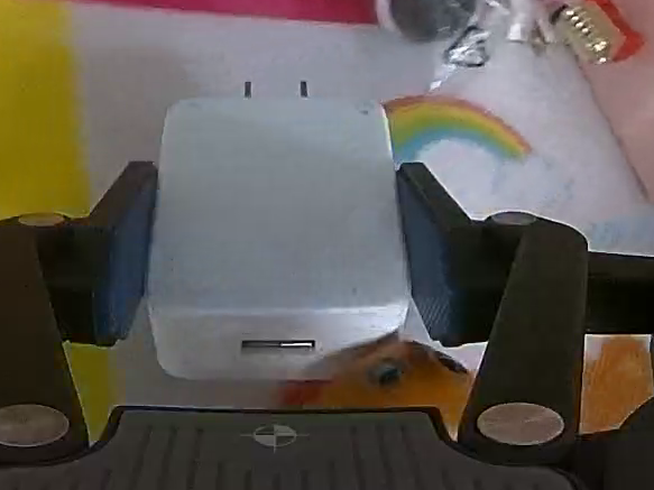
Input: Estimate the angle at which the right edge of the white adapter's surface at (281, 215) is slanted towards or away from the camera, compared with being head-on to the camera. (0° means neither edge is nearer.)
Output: 1 degree away from the camera
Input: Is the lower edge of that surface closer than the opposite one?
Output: yes
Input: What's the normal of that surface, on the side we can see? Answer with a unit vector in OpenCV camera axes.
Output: x=0.05, y=-0.57, z=-0.82
